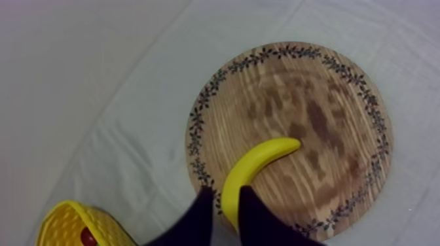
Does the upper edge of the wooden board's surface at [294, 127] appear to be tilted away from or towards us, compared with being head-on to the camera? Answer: Away
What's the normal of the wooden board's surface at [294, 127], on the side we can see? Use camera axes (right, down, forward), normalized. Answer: [-0.30, -0.27, -0.92]
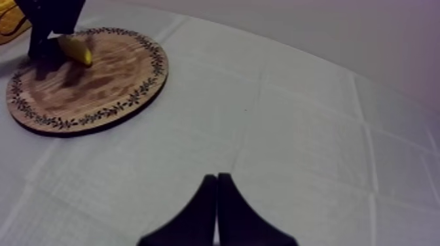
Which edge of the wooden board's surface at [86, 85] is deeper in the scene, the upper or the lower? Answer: Upper
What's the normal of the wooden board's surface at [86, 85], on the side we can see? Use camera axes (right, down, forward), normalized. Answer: [0.17, -0.69, -0.70]
